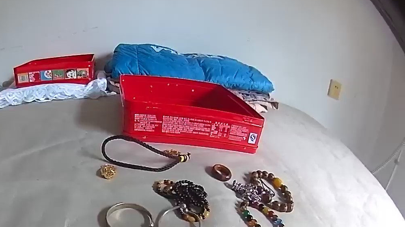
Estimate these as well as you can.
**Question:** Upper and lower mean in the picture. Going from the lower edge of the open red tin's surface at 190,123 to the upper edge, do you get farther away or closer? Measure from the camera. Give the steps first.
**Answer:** Normal (right, down, forward): x=0.29, y=0.30, z=-0.91
Result: Closer.

